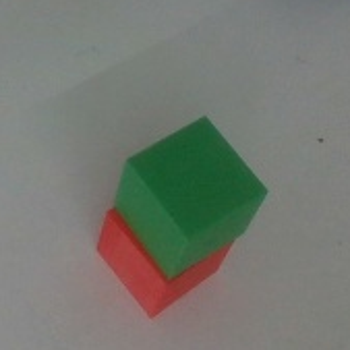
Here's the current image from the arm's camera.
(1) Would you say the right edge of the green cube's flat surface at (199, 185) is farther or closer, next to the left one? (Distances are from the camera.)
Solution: farther
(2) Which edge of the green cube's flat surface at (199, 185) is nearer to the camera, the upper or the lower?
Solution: lower
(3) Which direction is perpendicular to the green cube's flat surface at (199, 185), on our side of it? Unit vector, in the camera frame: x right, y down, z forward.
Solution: [0.20, -0.36, -0.91]
